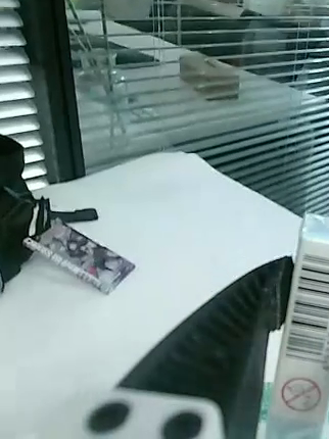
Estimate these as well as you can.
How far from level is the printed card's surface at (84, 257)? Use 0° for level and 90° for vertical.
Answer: 22 degrees.
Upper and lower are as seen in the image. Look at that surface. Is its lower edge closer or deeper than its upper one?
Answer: Closer.
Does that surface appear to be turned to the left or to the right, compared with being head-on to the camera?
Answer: Right.
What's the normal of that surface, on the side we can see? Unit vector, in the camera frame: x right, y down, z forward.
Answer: (0.27, -0.68, -0.68)
